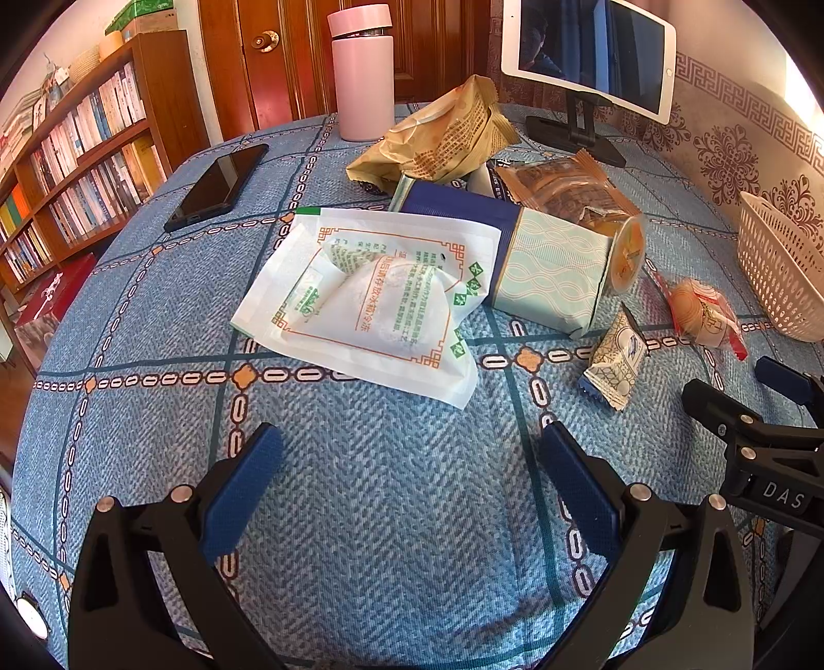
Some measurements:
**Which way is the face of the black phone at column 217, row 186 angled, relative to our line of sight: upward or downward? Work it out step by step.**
Normal (right, down, forward): (0.00, -0.59, -0.81)
Result: Up.

